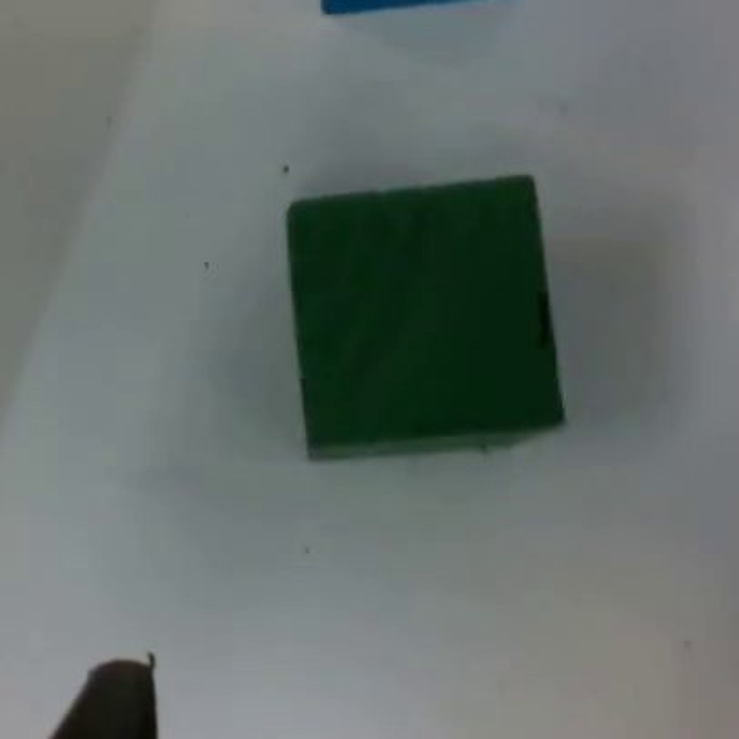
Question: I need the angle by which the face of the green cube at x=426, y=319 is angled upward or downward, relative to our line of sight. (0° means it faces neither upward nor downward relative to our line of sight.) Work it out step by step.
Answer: Normal (right, down, forward): x=0.05, y=-0.17, z=-0.98
Result: 12 deg upward

